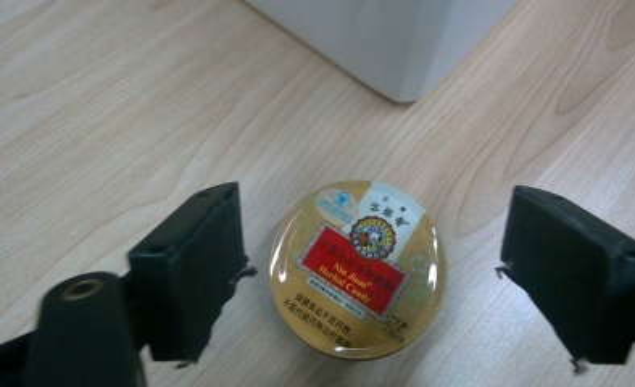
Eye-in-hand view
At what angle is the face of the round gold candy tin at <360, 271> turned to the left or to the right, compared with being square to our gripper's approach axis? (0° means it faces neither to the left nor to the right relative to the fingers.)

Left by 1°.

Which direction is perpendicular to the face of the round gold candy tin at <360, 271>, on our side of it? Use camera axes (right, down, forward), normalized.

(-0.08, -0.34, -0.94)

